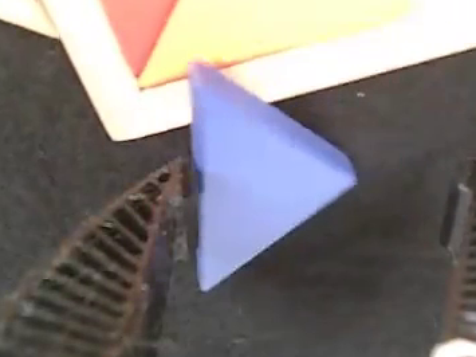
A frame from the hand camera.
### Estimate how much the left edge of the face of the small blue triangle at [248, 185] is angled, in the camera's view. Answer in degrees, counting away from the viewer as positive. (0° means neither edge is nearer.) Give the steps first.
Normal (right, down, forward): x=-0.09, y=0.62, z=-0.78
Result: 6

